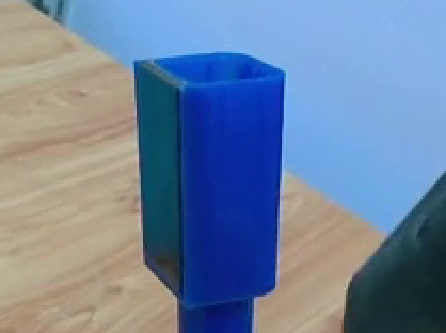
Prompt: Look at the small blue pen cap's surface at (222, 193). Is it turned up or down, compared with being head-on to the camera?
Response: Down.

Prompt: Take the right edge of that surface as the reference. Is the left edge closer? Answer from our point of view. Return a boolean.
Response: True

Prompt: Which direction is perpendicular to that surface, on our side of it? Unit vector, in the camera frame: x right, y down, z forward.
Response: x=0.36, y=0.24, z=-0.90

